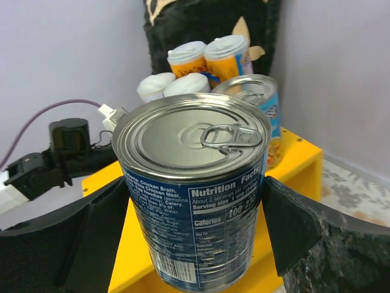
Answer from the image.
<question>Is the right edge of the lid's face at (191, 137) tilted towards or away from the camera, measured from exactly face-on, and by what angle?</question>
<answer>towards by 7°</answer>
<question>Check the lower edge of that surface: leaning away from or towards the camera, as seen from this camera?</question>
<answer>towards</answer>
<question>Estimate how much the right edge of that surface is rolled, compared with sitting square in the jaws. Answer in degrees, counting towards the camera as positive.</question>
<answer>3</answer>
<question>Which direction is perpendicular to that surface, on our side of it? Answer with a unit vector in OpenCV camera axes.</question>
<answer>[-0.06, -0.79, -0.61]</answer>
